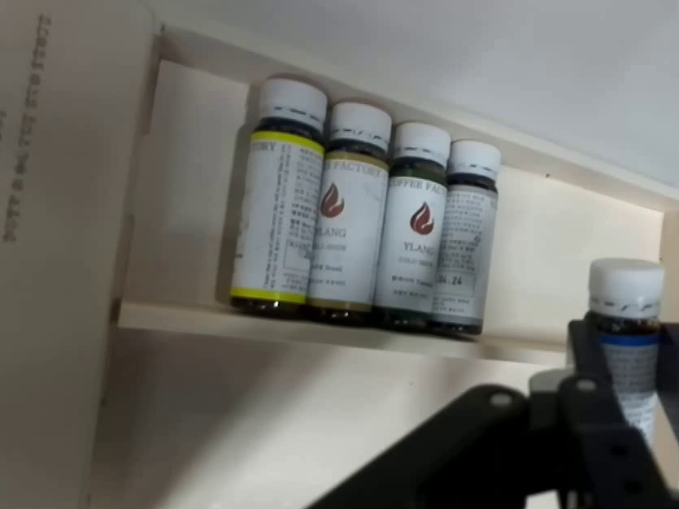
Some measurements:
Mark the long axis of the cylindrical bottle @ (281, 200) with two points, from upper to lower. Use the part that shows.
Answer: (298, 82) and (264, 314)
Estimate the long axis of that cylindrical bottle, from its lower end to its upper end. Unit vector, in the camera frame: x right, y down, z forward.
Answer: x=0.13, y=-0.97, z=0.21
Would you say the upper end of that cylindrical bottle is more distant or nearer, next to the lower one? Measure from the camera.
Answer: More distant.
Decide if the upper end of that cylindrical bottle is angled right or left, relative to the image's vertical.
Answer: Right.
